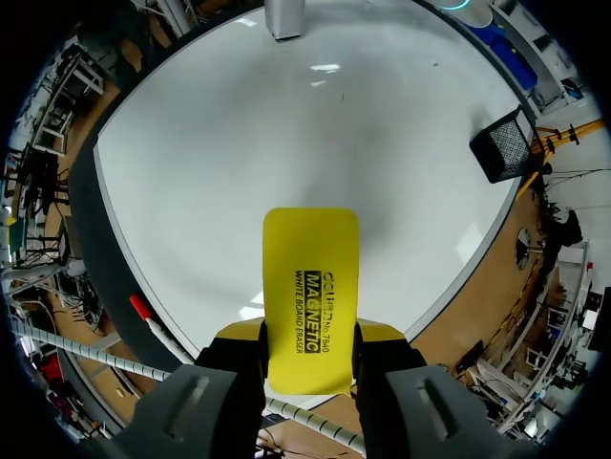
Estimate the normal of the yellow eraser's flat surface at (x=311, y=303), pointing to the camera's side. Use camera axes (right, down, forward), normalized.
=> x=-0.03, y=-0.13, z=-0.99
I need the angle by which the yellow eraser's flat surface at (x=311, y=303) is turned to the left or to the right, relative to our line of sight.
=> 0°.
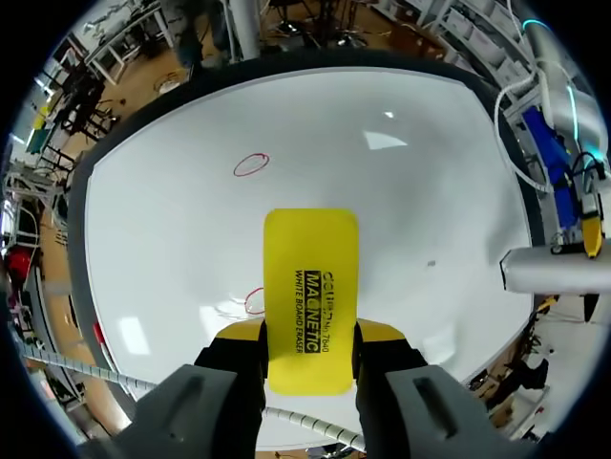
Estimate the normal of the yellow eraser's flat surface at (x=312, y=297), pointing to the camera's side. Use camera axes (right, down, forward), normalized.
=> x=0.05, y=-0.22, z=-0.97
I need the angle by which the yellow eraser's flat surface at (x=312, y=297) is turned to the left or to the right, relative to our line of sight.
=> 5° to the right.
